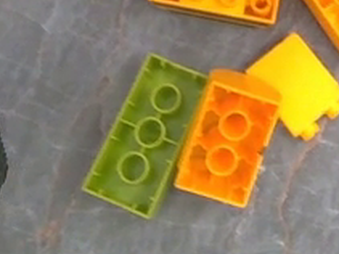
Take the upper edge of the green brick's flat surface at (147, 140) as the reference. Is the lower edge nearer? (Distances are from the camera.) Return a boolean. true
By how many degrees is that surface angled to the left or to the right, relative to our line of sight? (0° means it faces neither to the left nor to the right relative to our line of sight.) left by 10°
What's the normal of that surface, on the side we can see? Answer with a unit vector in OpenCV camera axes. [-0.14, -0.17, -0.98]
